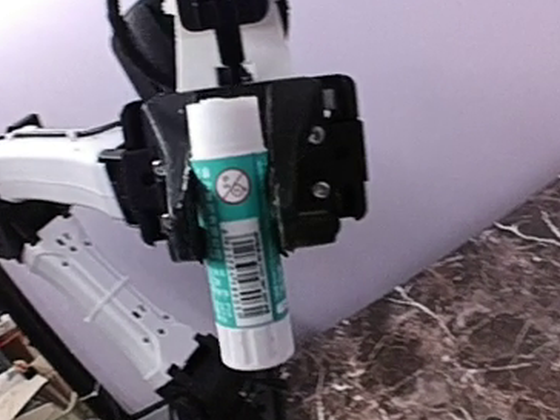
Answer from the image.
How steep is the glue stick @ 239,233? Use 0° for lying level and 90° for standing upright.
63°
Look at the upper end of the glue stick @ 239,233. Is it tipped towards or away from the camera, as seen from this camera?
towards the camera
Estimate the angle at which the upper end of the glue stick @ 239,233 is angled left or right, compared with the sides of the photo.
left by 8°
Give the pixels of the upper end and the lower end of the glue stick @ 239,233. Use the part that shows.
221,97 and 259,369
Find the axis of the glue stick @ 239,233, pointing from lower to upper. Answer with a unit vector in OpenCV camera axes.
(-0.12, -0.98, -0.17)
